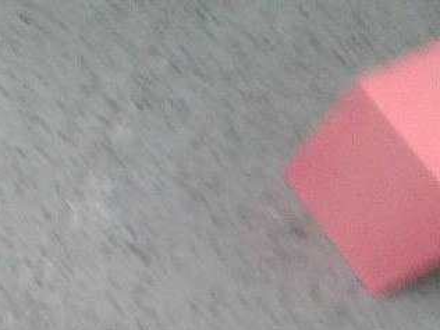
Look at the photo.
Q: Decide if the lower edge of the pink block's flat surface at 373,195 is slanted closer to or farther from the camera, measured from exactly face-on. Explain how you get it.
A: Normal (right, down, forward): [-0.80, 0.37, -0.47]
Result: Farther
